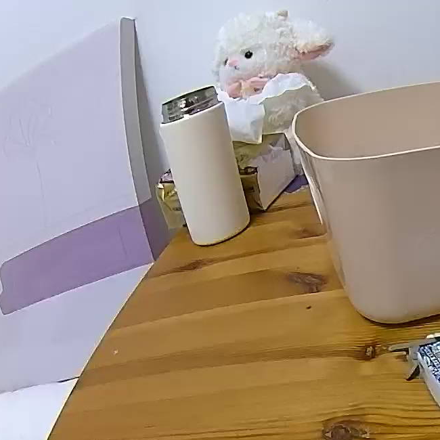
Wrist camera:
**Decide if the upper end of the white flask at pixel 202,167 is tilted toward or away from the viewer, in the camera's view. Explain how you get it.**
Ends: upper 185,93; lower 222,240
Axis, lower to upper (right, down, forward): (-0.31, -0.88, -0.35)
Result: toward the viewer

